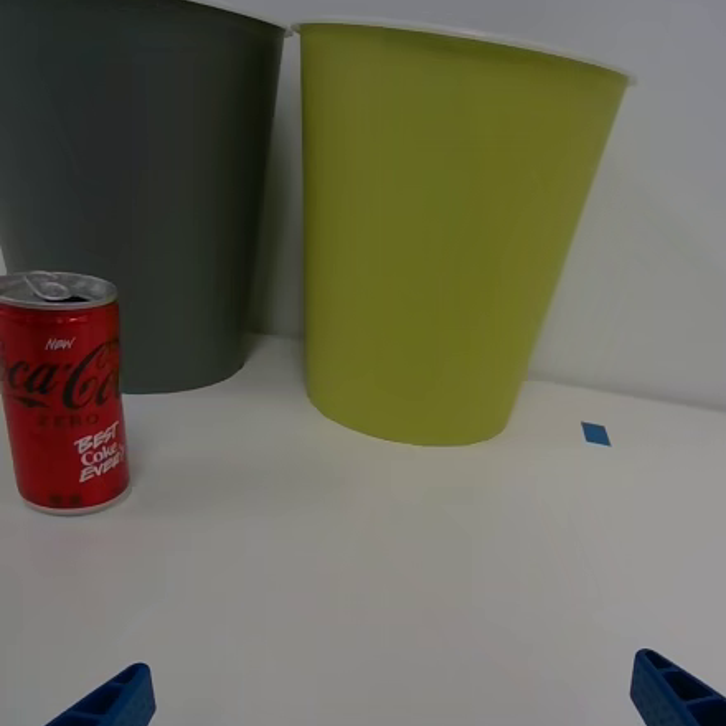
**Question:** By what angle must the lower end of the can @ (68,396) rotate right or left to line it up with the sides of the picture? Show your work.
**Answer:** Ends: lower (70,514); upper (67,272)
Result: turn it 1° left

